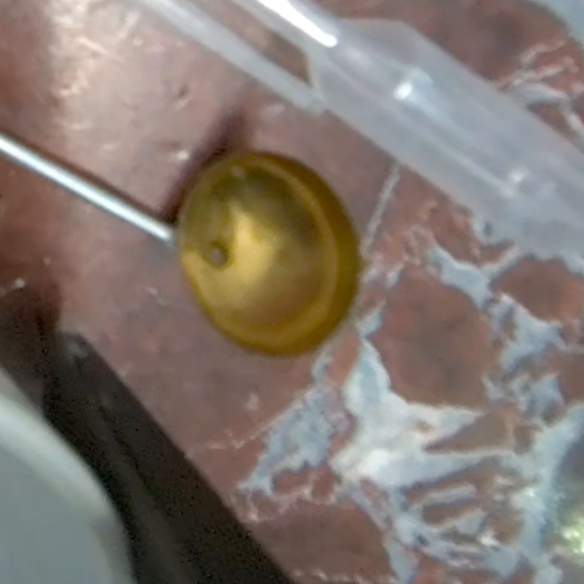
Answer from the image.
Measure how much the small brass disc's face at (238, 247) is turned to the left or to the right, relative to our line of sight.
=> 29° left.
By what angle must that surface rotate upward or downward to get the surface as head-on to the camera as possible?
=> Turn it 3° up.
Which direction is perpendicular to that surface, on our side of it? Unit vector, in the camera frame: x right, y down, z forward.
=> (-0.45, 0.08, -0.89)
